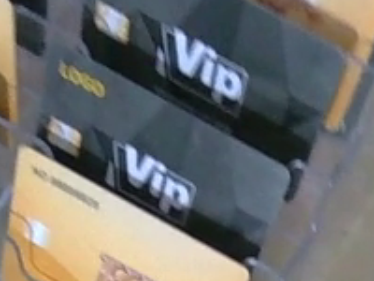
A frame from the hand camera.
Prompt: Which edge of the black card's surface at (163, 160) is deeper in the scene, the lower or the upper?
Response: Lower

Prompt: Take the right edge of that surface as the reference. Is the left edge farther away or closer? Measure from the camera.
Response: Farther away

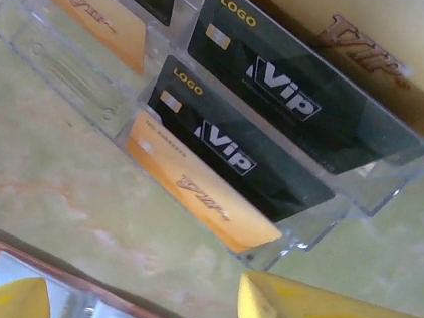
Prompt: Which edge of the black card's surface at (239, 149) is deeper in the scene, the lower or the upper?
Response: Lower

